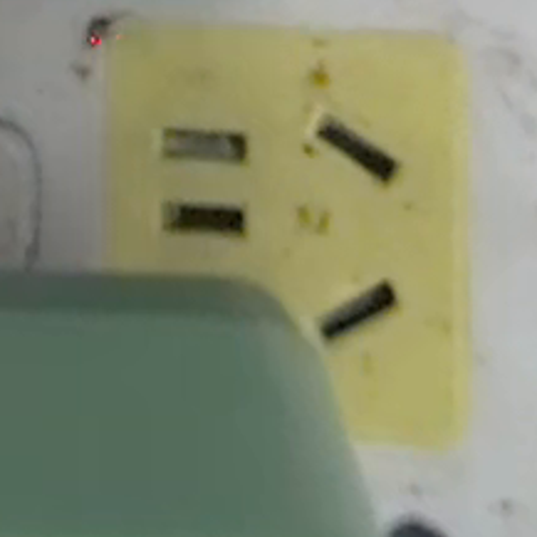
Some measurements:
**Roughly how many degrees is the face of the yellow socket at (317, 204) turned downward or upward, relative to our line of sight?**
9 degrees down

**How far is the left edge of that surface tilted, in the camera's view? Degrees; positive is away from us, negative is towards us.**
6

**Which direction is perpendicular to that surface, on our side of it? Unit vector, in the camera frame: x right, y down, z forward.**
(-0.14, 0.19, -0.97)

